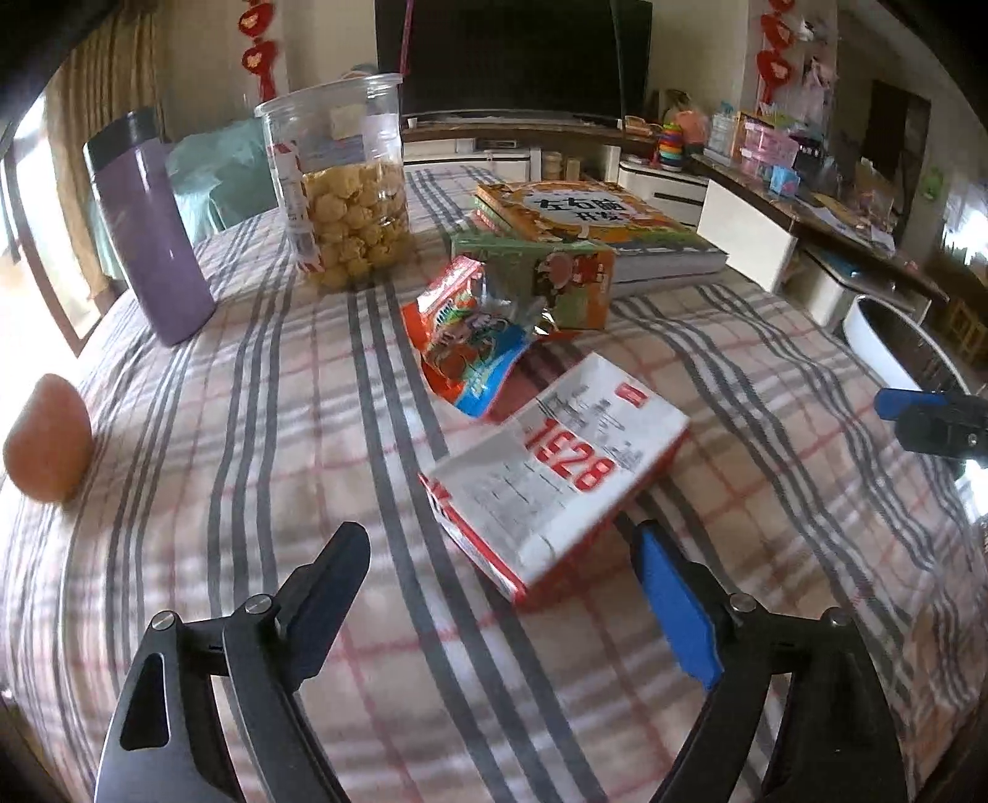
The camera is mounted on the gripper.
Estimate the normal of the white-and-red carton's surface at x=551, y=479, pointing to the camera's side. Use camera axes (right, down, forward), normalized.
[-0.03, -0.68, -0.73]
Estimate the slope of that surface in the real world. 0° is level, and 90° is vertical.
1 deg
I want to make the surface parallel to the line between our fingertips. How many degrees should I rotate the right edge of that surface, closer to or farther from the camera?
Turn it farther from the camera by 2 deg
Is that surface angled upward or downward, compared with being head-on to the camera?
Up
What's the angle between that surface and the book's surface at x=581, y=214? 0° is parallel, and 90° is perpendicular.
3 deg
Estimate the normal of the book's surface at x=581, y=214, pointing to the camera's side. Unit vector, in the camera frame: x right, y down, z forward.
[0.01, -0.66, -0.75]
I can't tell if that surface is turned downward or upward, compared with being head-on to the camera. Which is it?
Up
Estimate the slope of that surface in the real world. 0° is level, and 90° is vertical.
3 deg
